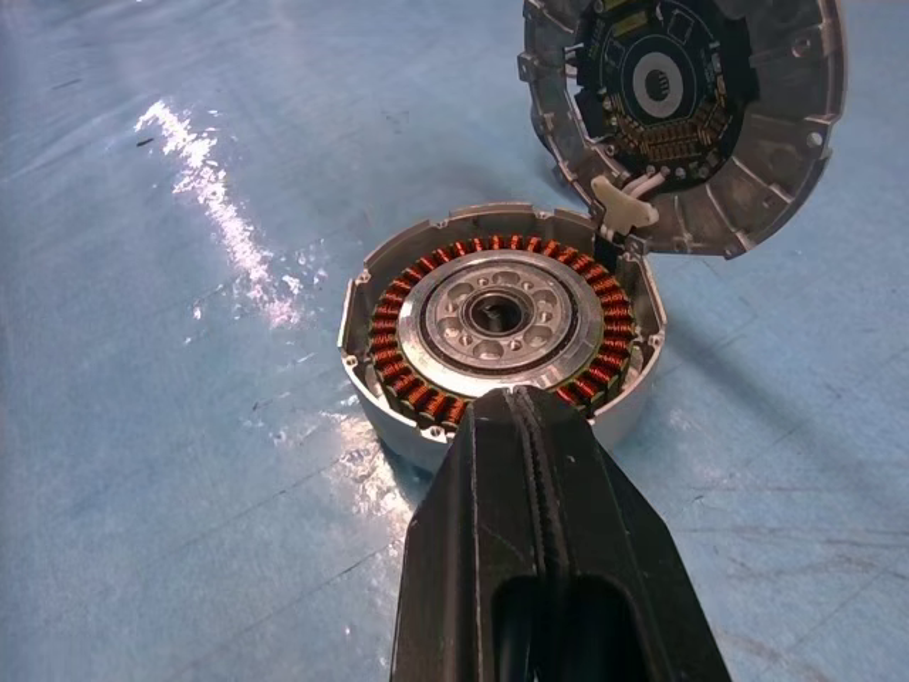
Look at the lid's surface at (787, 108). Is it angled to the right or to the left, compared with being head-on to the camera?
To the left
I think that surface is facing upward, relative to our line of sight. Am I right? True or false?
False
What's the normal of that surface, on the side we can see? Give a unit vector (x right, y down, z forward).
[-0.85, 0.43, -0.30]
